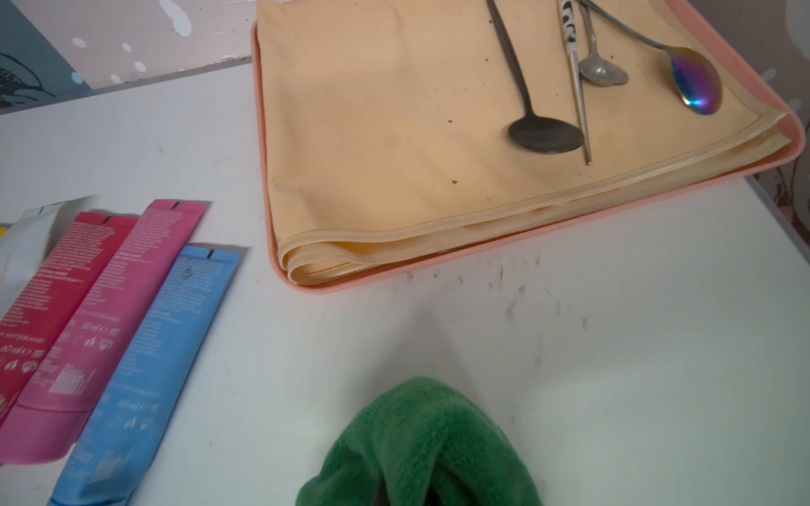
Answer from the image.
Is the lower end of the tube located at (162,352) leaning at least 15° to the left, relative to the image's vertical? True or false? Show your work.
Ends: lower (89,505); upper (213,244)
Result: true

